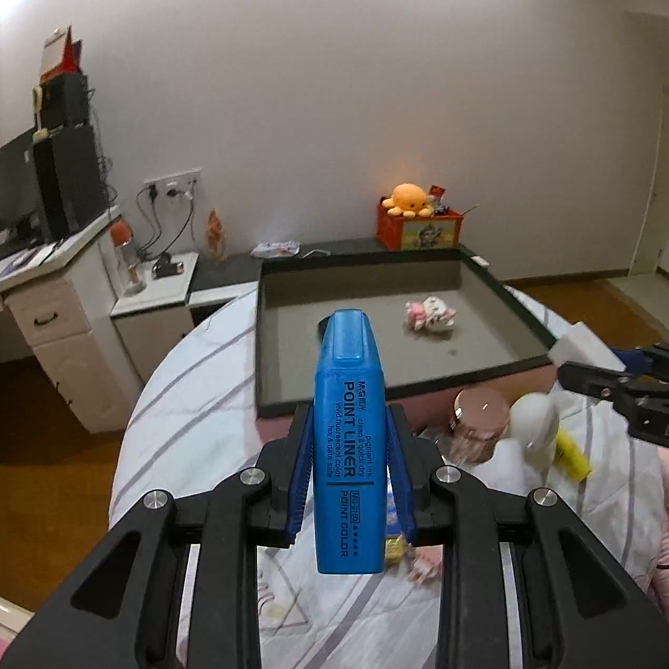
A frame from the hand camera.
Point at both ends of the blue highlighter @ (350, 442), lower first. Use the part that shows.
(350, 573) and (349, 309)
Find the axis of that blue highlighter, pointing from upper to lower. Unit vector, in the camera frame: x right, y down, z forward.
[-0.02, 0.87, -0.49]
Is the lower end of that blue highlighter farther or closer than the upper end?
Closer
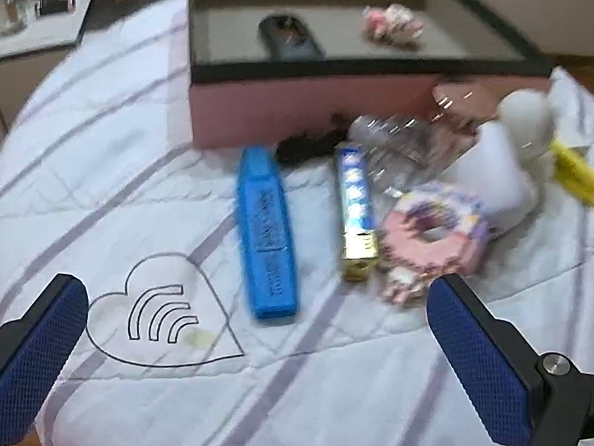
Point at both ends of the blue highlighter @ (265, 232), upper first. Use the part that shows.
(254, 146) and (277, 319)
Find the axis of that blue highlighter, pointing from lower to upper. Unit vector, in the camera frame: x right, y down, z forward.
[-0.16, -0.81, 0.56]
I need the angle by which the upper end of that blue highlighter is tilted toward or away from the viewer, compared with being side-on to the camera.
Away from the viewer by 35 deg
